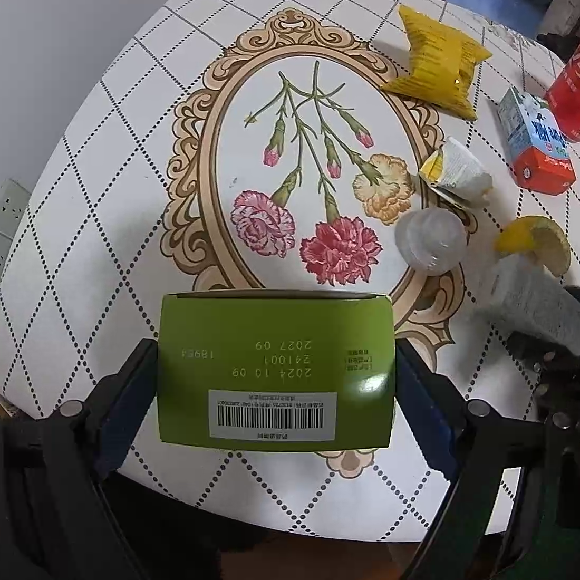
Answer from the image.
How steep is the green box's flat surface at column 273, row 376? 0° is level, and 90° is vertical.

1°

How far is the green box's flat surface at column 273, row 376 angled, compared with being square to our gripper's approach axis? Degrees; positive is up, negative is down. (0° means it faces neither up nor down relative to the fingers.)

34

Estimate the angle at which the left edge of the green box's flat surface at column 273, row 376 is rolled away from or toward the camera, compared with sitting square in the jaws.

away by 3°

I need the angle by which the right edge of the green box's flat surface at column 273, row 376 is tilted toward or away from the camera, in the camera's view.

toward by 2°

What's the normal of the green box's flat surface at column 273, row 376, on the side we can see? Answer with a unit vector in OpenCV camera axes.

x=0.01, y=-0.20, z=-0.98

